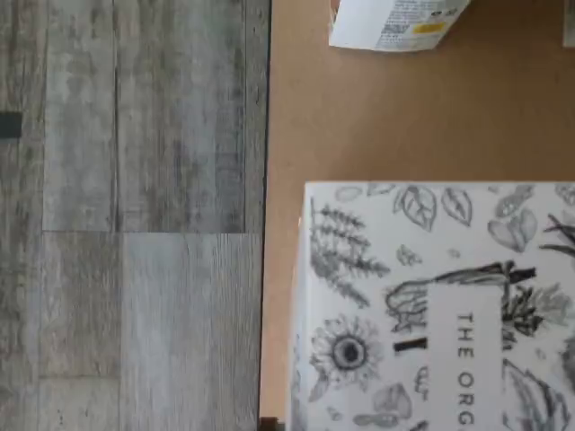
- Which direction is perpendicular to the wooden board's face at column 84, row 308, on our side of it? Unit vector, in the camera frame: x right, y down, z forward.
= [0.01, -0.05, -1.00]
